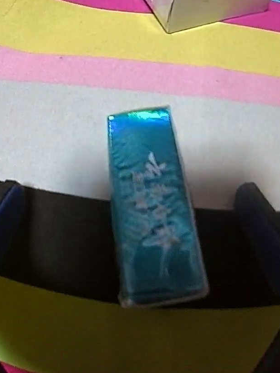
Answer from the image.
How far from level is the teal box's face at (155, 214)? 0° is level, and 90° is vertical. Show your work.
Normal (right, down, forward): [-0.03, -0.29, -0.96]
Up: [0.03, -0.30, -0.95]
Result: 4 degrees

